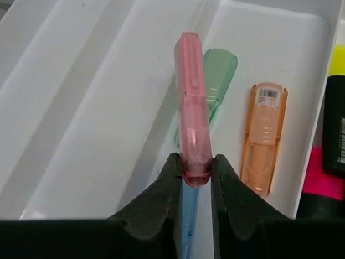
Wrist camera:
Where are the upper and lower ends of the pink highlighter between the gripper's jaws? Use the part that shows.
(185, 33) and (200, 186)

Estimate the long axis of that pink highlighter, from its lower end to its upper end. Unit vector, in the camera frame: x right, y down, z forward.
(-0.06, -0.90, 0.43)

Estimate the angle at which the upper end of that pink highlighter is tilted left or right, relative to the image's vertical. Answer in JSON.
{"direction": "left", "degrees": 6}

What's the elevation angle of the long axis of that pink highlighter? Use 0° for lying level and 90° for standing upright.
2 degrees

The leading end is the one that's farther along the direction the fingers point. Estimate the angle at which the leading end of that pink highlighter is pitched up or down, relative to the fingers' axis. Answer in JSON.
{"direction": "up", "degrees": 13}

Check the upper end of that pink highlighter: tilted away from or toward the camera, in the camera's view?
away

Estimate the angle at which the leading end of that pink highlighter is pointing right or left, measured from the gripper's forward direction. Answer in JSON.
{"direction": "left", "degrees": 6}

